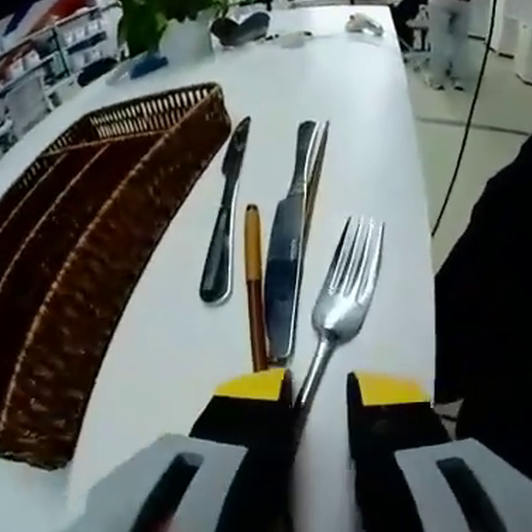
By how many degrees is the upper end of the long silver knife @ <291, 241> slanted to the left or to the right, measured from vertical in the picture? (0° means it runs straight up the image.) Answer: 11 degrees to the right
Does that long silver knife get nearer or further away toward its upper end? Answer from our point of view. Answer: further away
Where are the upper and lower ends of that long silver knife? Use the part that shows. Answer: <316, 121> and <269, 363>
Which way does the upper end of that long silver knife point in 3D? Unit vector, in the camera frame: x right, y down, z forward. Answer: x=0.19, y=-0.79, z=0.58
